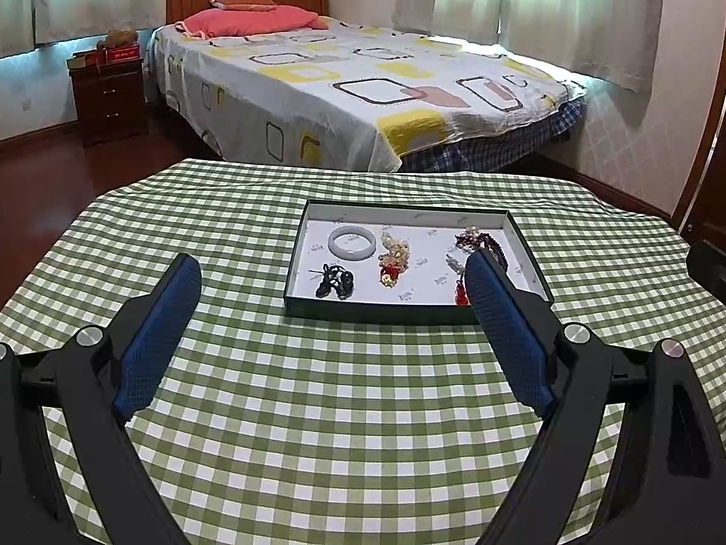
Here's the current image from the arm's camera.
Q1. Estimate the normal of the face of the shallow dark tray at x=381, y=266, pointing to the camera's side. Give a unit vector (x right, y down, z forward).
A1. x=0.09, y=-0.72, z=-0.68

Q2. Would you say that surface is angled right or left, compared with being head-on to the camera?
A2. Right.

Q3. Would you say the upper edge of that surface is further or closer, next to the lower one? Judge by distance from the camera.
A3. Further.

